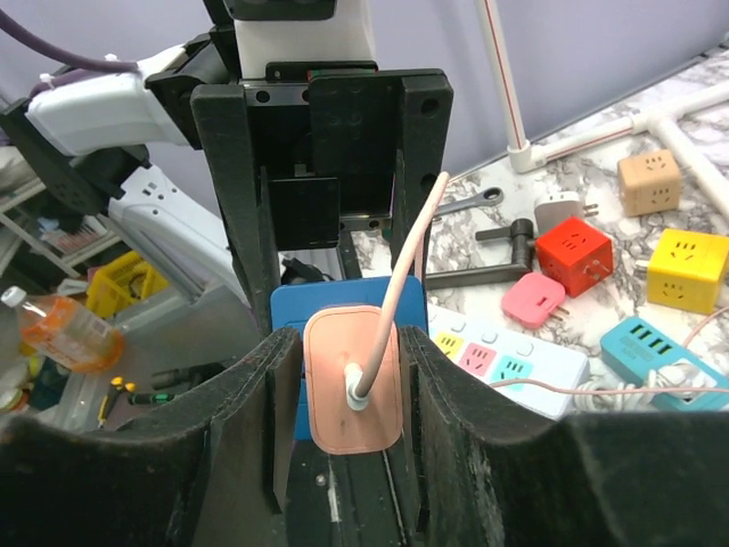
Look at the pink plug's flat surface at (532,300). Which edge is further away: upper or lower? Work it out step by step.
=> Normal (right, down, forward): (-0.40, -0.60, -0.69)
Result: Upper.
